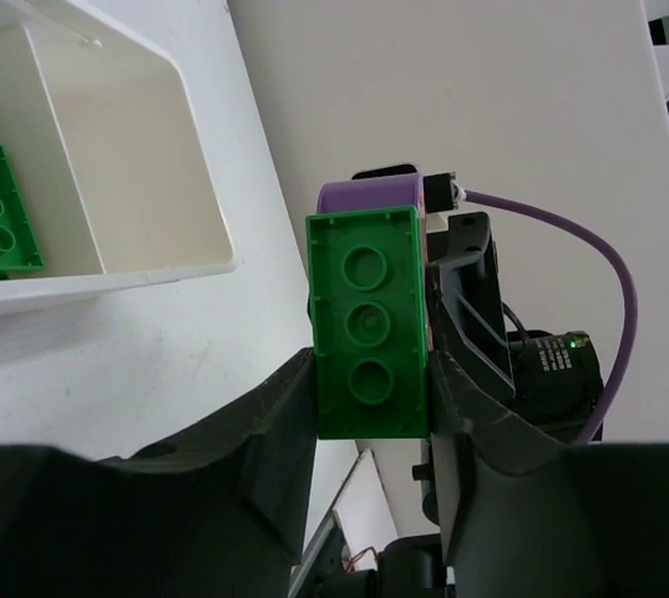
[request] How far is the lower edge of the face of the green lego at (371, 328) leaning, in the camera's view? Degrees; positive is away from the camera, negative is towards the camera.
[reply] -1
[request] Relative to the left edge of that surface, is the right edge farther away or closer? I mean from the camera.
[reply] closer
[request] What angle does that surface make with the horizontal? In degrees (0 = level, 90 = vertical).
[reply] 86 deg
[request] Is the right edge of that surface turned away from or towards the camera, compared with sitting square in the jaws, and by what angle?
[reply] 8 deg towards
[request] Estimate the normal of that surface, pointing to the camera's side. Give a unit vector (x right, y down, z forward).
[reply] x=-0.27, y=-0.07, z=-0.96
